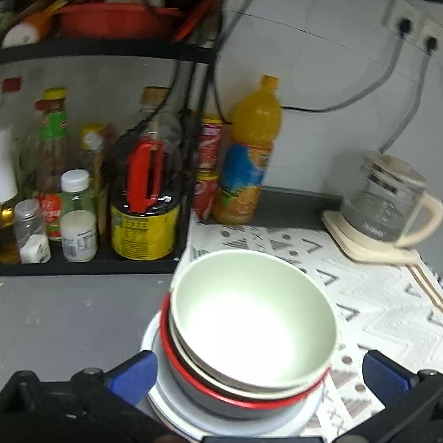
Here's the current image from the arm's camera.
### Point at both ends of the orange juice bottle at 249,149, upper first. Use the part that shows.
271,76 and 230,225

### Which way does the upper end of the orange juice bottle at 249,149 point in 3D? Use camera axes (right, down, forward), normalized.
x=0.20, y=-0.87, z=-0.46

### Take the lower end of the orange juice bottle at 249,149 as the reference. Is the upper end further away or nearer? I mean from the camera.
Nearer.

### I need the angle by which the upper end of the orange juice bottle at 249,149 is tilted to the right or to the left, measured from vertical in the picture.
15 degrees right.

